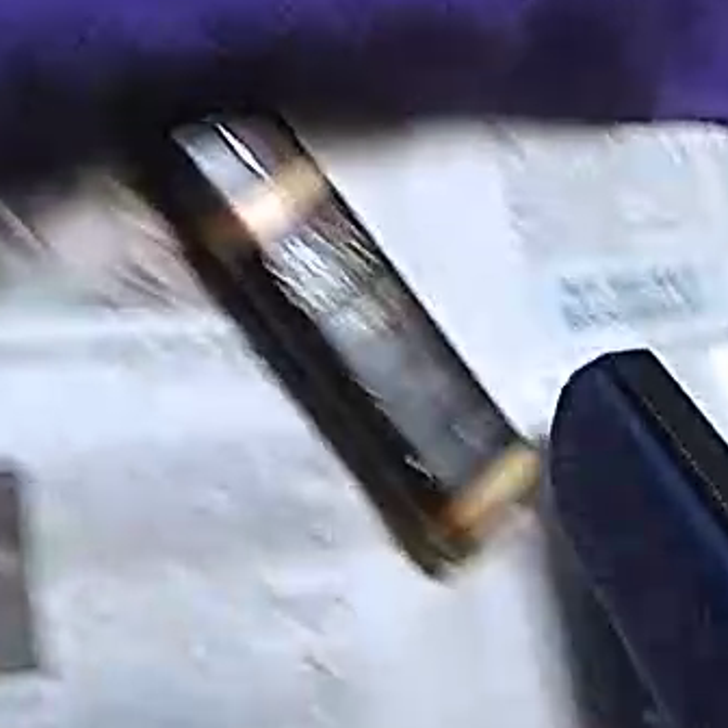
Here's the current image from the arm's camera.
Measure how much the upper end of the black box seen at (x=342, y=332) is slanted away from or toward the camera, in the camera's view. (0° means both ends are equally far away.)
4 degrees toward
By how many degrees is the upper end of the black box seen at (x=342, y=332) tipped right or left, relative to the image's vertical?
35 degrees left
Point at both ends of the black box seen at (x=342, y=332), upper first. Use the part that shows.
(x=189, y=120) and (x=491, y=544)
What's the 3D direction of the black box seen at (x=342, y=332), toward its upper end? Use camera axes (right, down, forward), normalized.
(-0.58, -0.81, -0.10)
